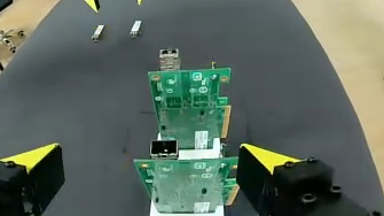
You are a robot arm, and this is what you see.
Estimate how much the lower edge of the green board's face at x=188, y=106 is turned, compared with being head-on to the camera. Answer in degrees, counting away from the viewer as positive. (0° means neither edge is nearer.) 49
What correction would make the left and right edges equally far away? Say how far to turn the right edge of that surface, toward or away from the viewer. turn it 1 degree toward the viewer
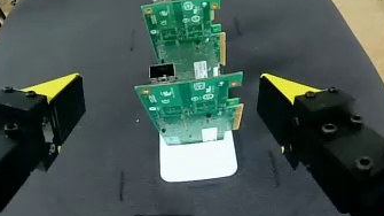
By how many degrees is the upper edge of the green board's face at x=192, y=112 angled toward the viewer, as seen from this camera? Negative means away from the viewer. 64
